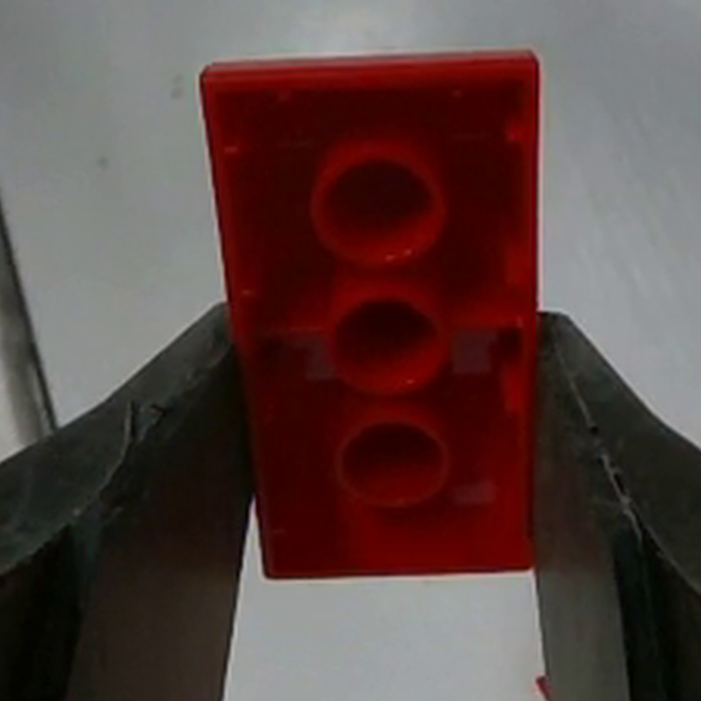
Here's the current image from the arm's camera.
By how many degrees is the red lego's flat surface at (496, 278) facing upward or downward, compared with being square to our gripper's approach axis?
27 deg up
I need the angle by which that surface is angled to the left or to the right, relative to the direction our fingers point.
1 deg right
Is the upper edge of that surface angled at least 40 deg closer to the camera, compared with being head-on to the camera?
no
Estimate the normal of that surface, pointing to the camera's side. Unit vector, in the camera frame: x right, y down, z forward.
x=-0.05, y=0.52, z=-0.85
